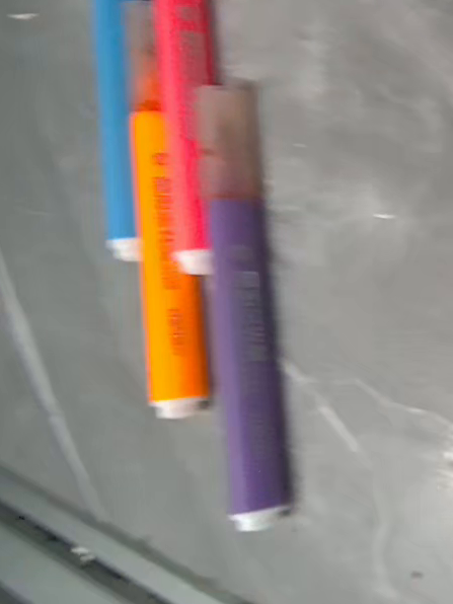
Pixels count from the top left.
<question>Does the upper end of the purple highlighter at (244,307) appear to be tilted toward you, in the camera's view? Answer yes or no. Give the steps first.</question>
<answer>Ends: upper (224,81); lower (263,529)
Axis, lower to upper (right, down, forward): (-0.08, -0.99, 0.15)
Result: no</answer>
